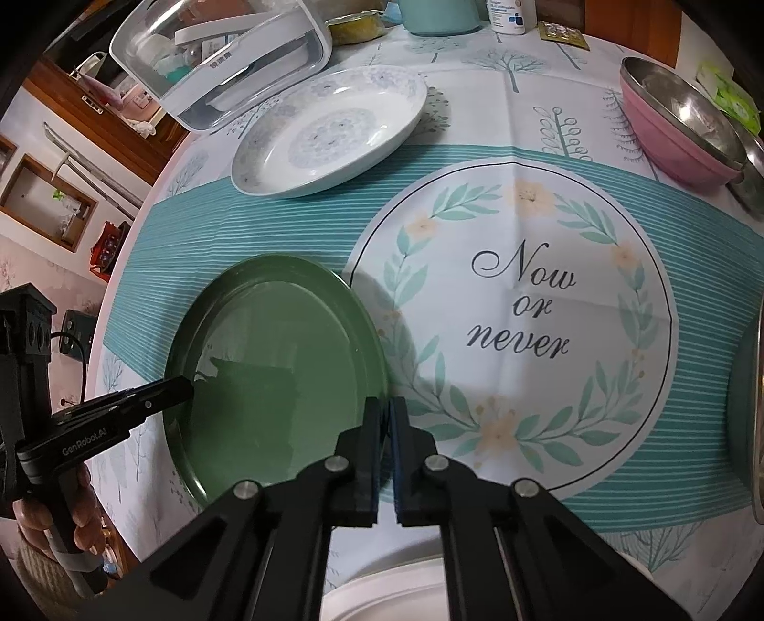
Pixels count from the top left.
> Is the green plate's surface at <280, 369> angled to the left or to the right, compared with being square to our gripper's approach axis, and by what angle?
to the left by 21°
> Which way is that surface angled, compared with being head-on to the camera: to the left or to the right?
to the left
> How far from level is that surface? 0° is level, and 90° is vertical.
5°
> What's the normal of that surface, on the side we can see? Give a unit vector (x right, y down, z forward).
[-0.33, -0.24, -0.91]
